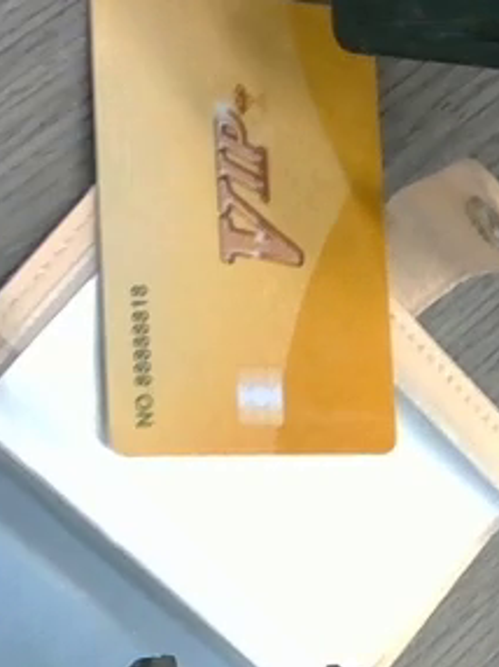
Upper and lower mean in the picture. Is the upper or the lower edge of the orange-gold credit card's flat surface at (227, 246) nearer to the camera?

Lower.

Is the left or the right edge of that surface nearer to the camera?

Left.

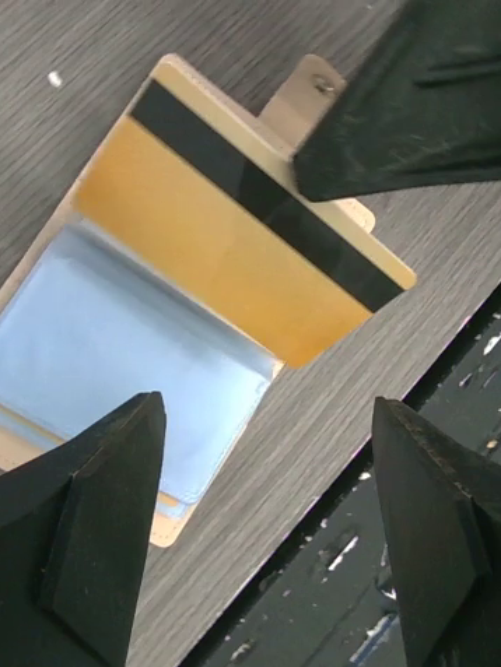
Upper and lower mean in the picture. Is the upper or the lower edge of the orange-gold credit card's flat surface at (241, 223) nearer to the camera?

Upper.

